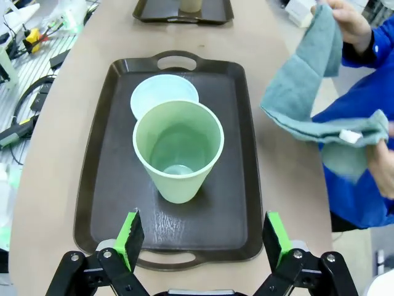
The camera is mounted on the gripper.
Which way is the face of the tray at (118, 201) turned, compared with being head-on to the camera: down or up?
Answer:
Up.
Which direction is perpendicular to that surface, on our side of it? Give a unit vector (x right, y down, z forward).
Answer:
(0.08, -0.45, -0.89)
